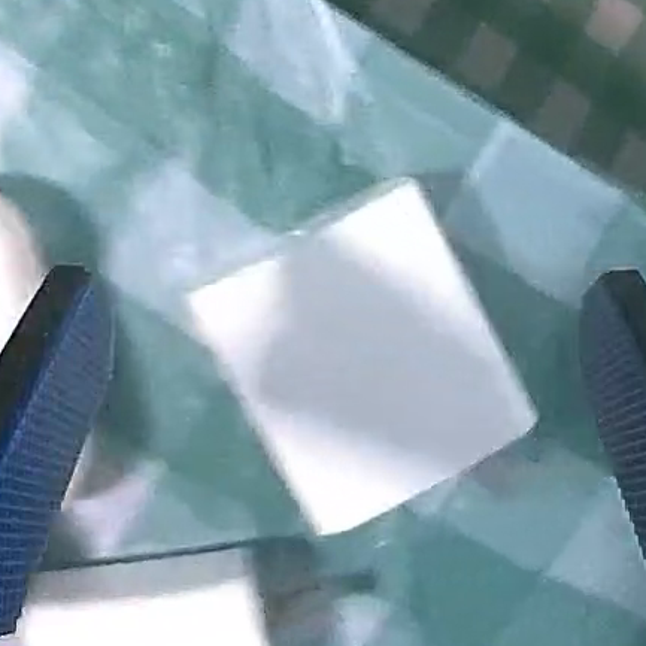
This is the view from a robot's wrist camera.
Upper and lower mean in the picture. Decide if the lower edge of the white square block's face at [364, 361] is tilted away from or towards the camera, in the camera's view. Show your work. Normal (right, down, forward): [0.08, 0.19, -0.98]
Result: Away.
